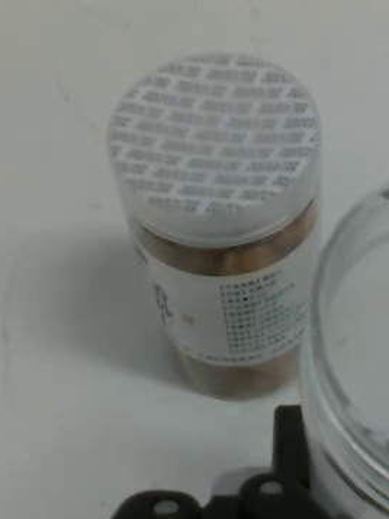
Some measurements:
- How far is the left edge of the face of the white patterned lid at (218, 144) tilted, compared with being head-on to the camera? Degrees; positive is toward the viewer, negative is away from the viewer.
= -6
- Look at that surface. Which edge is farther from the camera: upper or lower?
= The upper edge.
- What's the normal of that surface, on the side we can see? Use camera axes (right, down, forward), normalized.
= [-0.11, -0.55, -0.83]
